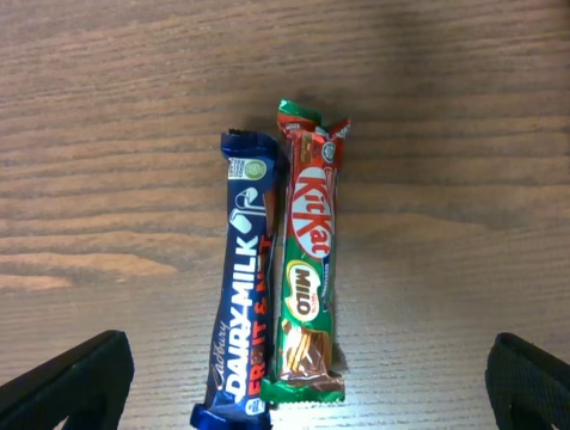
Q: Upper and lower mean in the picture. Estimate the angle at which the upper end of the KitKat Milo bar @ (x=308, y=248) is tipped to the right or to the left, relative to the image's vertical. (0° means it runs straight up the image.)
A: Right by 3°
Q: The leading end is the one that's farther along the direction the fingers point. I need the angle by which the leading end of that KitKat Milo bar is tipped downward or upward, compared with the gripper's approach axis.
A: Up by 61°
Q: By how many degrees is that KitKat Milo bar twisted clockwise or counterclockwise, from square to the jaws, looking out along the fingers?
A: CW by 3°
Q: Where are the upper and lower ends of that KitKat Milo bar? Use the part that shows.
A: (x=317, y=102) and (x=300, y=404)
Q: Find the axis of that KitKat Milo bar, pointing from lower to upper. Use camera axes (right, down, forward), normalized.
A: x=0.06, y=-1.00, z=0.05
